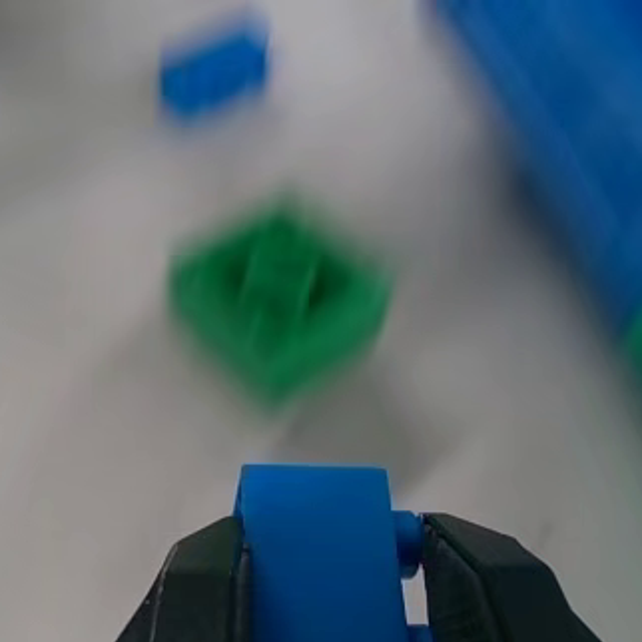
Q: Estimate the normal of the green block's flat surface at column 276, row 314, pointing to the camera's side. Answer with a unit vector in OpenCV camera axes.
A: (0.10, -0.62, -0.78)
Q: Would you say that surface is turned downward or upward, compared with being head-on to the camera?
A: up
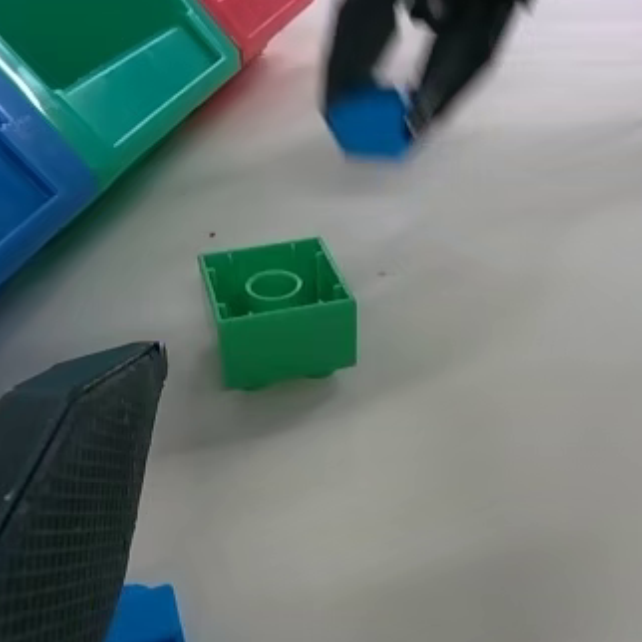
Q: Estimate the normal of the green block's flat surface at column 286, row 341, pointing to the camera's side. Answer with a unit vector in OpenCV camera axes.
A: (0.18, 0.57, -0.80)
